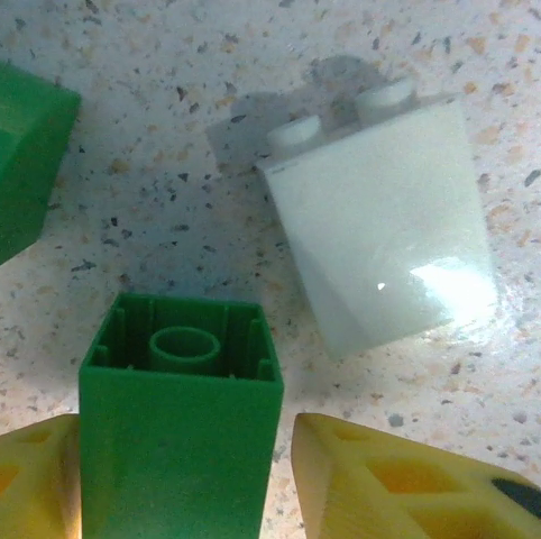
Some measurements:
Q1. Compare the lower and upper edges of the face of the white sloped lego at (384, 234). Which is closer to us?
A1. Upper.

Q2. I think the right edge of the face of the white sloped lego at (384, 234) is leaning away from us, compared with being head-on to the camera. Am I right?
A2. Yes.

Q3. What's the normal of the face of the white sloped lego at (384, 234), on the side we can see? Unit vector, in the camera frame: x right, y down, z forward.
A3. [0.11, 0.32, -0.94]

